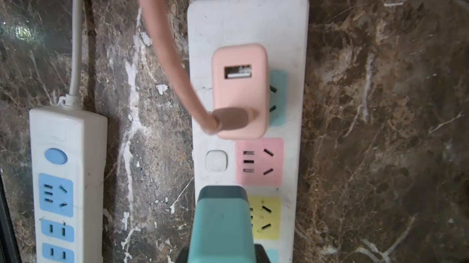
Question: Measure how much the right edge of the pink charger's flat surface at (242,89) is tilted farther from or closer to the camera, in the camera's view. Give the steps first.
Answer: Normal (right, down, forward): [-0.13, 0.12, -0.98]
Result: 5 deg closer to the camera

